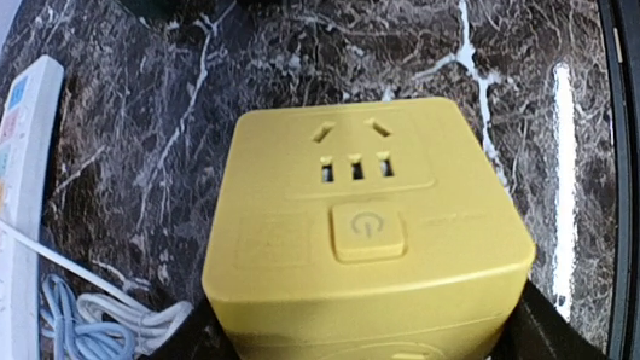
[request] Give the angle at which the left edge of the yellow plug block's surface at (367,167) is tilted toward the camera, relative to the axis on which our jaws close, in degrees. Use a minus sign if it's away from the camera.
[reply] 0
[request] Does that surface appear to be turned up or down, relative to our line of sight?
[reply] Up
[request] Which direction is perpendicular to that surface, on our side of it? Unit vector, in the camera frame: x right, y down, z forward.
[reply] (-0.09, -0.73, -0.68)
